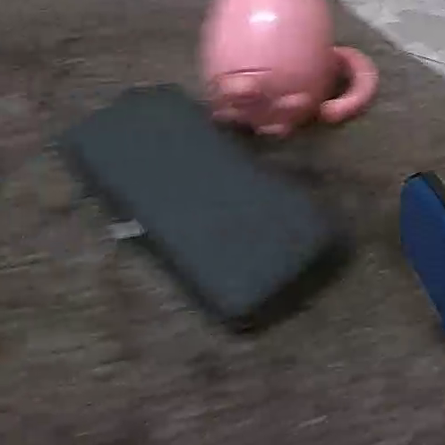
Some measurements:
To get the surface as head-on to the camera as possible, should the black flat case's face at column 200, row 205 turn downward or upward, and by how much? Turn it downward by 37°.
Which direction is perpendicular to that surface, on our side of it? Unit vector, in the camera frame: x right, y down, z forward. (0.00, -0.58, -0.81)
